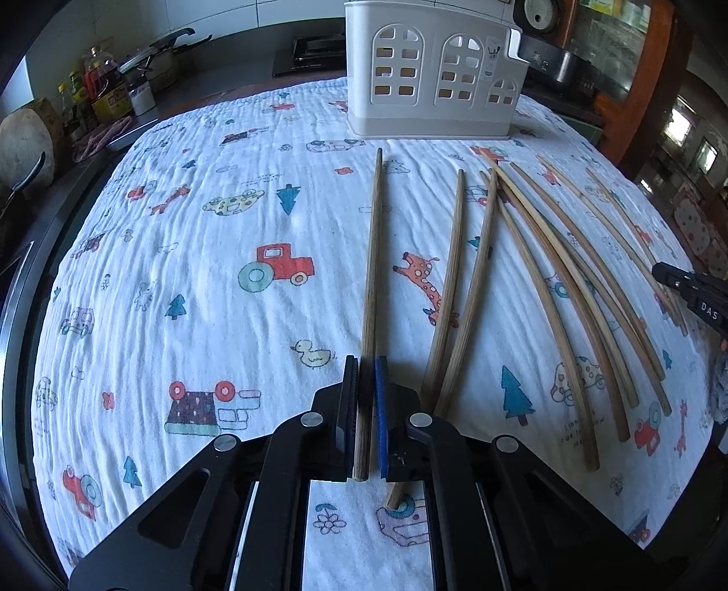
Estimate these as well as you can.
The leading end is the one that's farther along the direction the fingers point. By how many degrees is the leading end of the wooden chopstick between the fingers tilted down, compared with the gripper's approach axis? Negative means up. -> -43
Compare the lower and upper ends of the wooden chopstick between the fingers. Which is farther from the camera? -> the upper end
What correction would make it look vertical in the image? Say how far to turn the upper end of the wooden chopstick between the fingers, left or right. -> turn it 3° left
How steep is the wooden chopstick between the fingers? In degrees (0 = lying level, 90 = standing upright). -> 0°
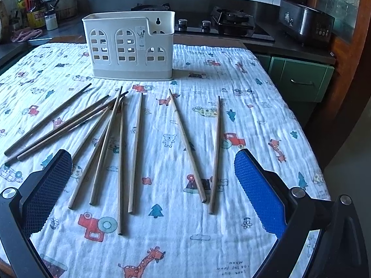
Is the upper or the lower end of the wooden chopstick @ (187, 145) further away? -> the upper end
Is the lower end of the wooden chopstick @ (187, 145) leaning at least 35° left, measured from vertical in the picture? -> no
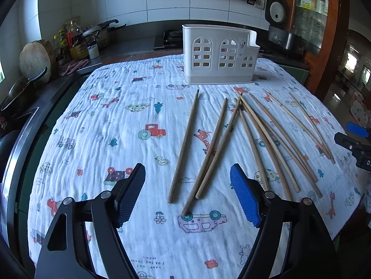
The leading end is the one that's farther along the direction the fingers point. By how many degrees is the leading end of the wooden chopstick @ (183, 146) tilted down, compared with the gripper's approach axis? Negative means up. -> -31
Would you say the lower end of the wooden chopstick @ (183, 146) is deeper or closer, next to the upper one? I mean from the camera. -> closer
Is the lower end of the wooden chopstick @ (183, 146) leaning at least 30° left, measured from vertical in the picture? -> no
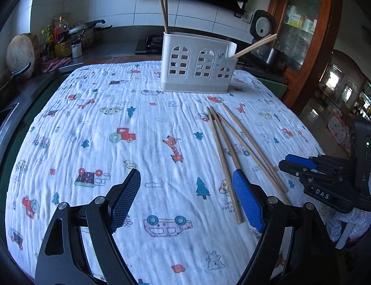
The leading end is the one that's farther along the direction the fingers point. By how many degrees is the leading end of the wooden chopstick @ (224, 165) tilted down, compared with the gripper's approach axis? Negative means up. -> -31
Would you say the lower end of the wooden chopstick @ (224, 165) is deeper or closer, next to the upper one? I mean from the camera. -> closer
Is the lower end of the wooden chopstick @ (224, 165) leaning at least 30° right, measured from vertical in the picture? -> no
